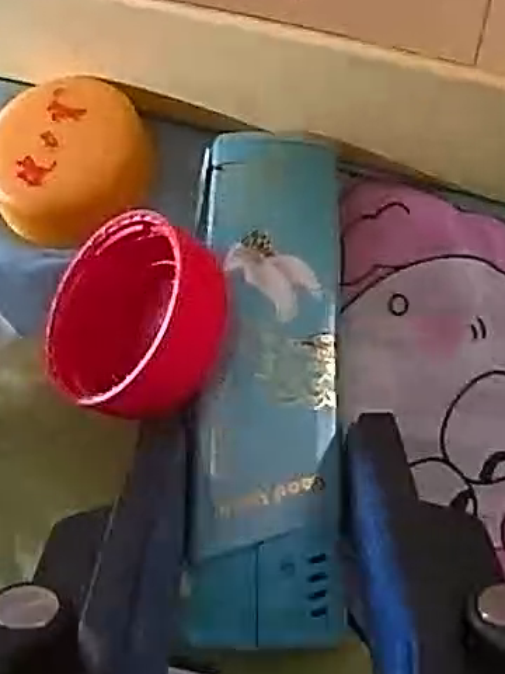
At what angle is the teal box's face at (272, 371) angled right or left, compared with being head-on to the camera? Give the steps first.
Normal (right, down, forward): [0.04, -0.35, -0.94]
Result: 4 degrees right
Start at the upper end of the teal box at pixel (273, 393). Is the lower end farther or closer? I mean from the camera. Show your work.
Ends: lower (267, 651); upper (279, 134)
Axis, upper to lower (right, down, forward): [-0.03, 0.94, -0.34]
Result: closer
